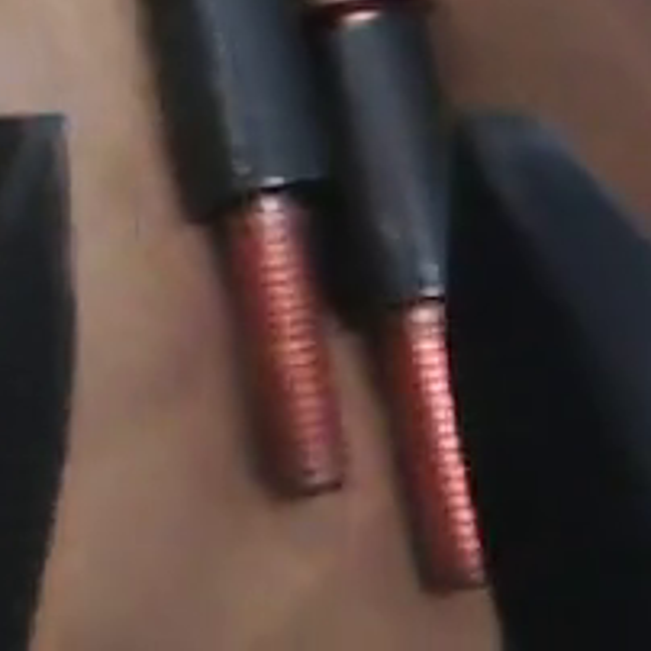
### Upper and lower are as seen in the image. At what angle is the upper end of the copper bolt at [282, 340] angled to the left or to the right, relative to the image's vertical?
left by 10°

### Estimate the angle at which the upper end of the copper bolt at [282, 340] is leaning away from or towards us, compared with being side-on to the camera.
away by 1°

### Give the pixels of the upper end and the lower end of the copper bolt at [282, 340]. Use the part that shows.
[256, 195] and [310, 495]

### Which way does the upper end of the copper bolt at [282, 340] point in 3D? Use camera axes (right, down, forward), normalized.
(-0.19, -0.98, 0.03)

